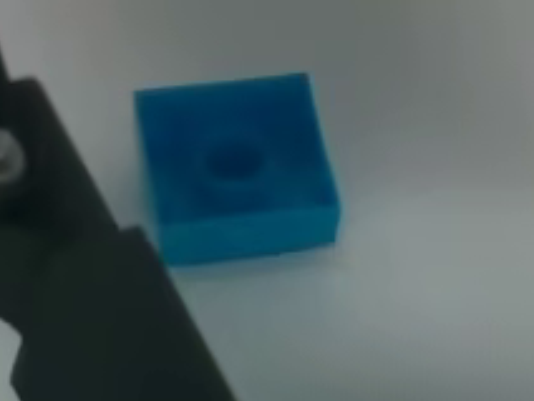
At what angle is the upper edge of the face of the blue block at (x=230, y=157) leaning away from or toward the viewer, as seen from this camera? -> 38° away from the viewer
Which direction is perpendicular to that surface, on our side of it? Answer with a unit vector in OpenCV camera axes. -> (0.10, -0.60, -0.80)
